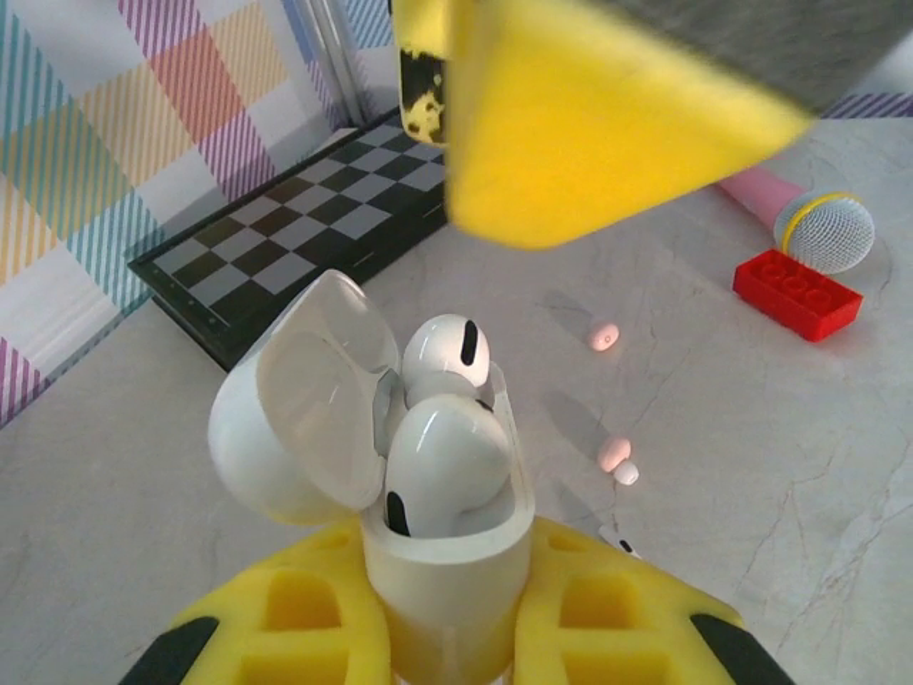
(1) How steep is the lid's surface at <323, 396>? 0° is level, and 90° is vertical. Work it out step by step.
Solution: Normal (right, down, forward): [0.80, -0.56, -0.20]
Up: [-0.21, -0.71, -0.68]
Result: 69°
